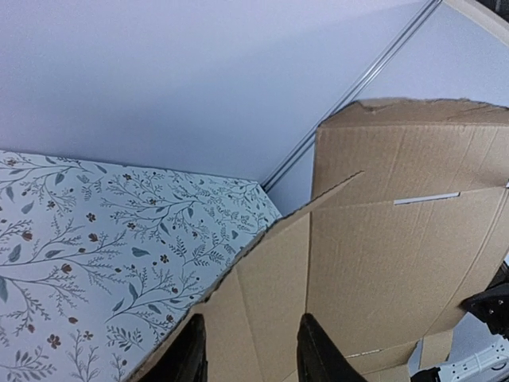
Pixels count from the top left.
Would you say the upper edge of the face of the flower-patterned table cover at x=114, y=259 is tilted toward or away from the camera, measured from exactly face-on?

Away.

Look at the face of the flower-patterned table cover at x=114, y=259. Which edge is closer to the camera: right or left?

Left.

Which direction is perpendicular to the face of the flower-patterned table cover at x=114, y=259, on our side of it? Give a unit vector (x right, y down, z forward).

x=0.62, y=-0.67, z=-0.41

